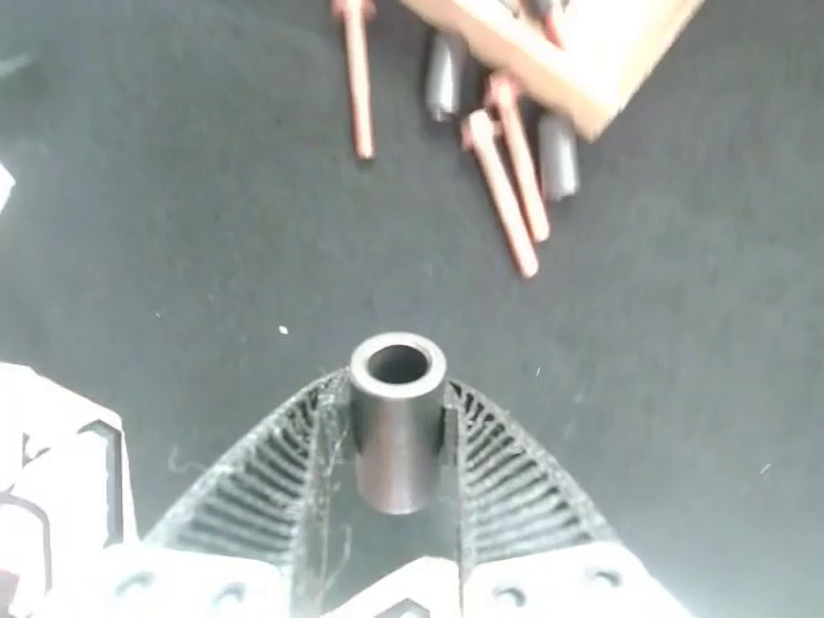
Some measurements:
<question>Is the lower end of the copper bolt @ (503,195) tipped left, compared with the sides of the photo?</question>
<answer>no</answer>
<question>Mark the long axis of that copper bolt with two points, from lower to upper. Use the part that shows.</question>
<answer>(533,275) and (471,113)</answer>
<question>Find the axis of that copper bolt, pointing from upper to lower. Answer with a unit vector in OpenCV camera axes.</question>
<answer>x=0.38, y=0.91, z=0.15</answer>
